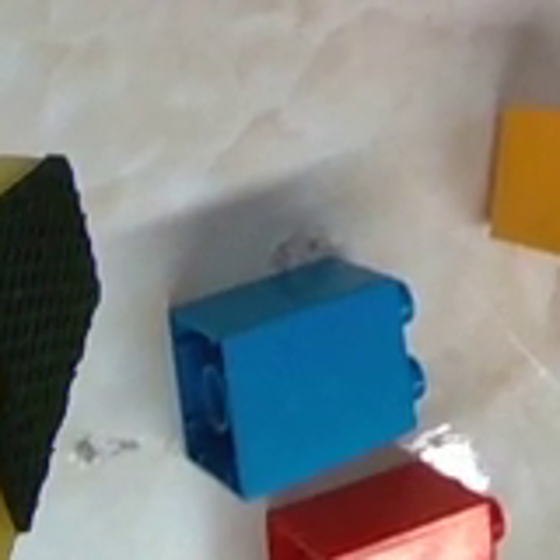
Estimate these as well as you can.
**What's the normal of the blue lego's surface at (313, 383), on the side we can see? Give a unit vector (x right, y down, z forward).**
(0.39, 0.16, -0.91)

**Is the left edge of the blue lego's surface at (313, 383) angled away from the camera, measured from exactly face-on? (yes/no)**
No.

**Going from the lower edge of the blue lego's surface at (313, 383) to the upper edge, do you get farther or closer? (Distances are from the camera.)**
Closer.

